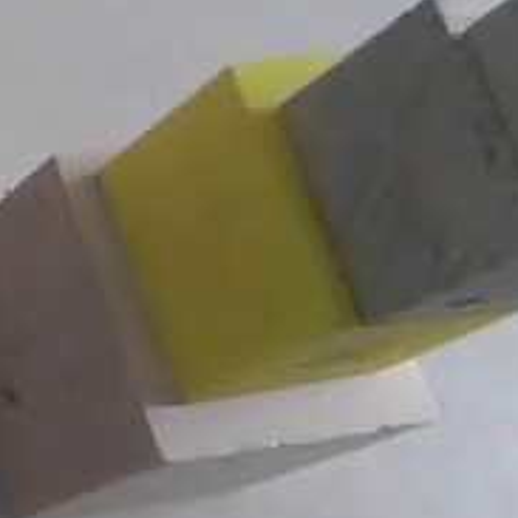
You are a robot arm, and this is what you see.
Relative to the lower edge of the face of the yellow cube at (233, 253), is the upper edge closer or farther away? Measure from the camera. Closer
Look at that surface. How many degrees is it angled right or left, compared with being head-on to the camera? 51 deg left
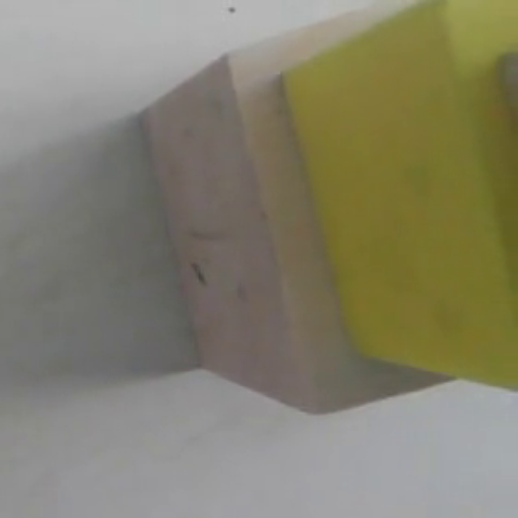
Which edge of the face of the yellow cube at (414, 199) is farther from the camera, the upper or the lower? The lower edge
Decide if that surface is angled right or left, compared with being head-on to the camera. Left
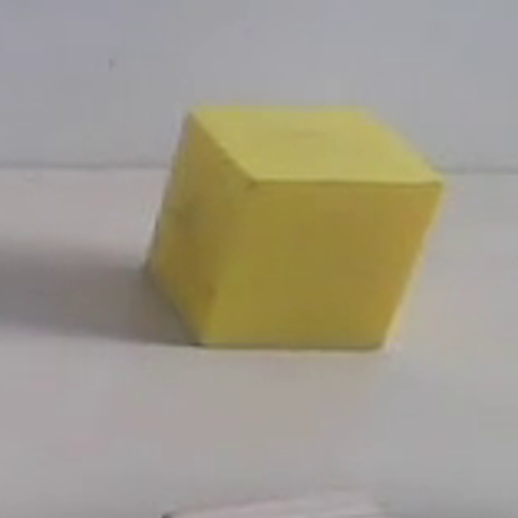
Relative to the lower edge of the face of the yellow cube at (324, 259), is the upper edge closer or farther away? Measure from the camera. Closer
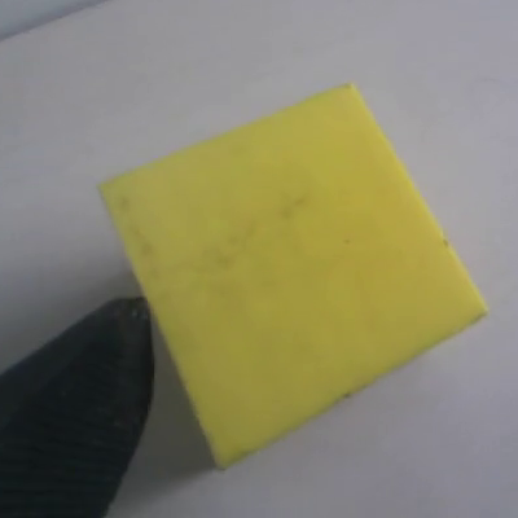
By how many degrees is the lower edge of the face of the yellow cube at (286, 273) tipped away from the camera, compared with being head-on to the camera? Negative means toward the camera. -15
